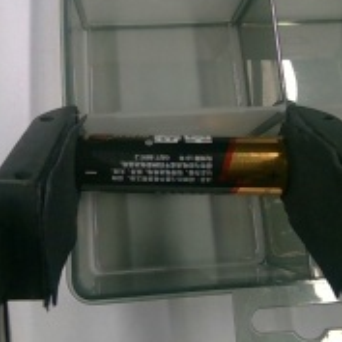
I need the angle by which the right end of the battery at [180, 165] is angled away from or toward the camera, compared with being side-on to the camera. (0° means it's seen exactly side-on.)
away by 2 degrees
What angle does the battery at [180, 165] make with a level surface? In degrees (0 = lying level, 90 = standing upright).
5 degrees
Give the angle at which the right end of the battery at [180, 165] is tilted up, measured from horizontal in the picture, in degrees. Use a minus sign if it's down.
-1
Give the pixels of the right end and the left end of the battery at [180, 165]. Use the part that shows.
[287, 167] and [77, 163]
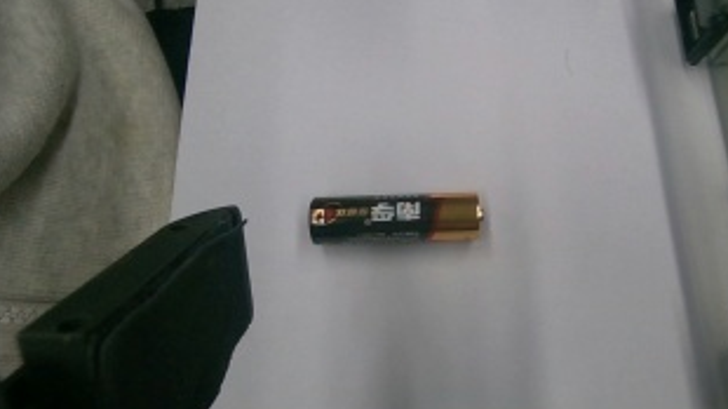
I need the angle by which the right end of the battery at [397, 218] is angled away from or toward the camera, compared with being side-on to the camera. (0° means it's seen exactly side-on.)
toward by 3 degrees
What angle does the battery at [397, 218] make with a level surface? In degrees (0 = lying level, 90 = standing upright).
1 degree
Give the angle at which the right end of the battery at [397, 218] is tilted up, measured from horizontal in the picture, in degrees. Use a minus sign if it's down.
2
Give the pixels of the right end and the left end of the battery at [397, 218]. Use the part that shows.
[482, 215] and [308, 221]
